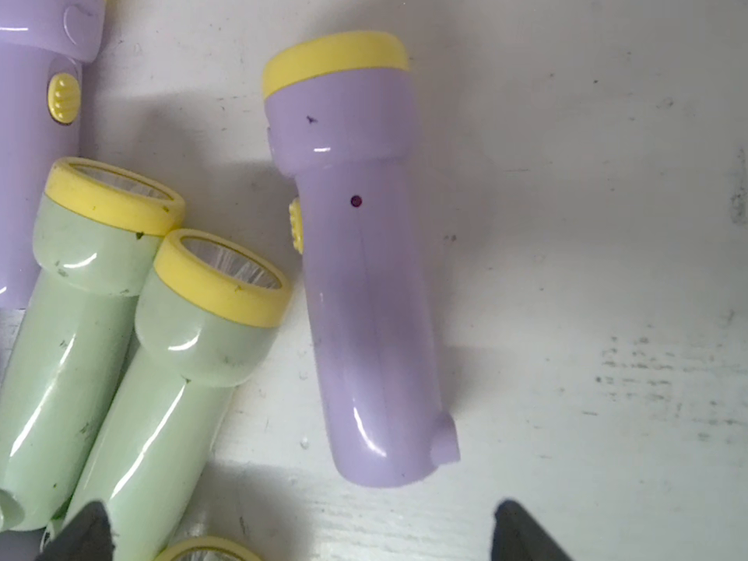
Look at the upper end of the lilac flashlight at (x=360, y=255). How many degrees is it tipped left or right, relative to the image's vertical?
left by 9 degrees

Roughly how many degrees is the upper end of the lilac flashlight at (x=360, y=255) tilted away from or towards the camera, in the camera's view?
towards by 5 degrees

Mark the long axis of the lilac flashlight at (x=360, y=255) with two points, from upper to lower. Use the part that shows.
(x=326, y=36) and (x=397, y=486)

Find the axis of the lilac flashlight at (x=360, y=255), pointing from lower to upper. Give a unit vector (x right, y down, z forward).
(-0.16, -0.98, -0.12)

